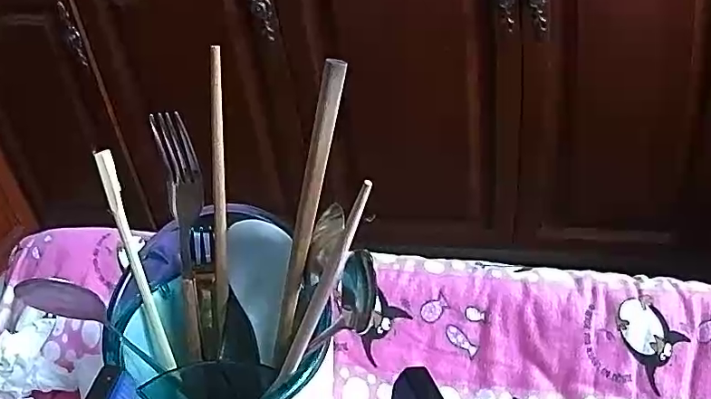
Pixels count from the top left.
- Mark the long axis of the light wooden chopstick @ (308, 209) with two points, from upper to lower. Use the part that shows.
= (337, 59) and (276, 358)
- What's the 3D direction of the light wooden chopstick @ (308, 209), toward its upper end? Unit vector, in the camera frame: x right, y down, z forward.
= [0.22, -0.87, -0.44]
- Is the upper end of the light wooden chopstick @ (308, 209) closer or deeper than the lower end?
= Closer
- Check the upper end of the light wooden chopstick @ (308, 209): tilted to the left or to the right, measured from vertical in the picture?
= Right
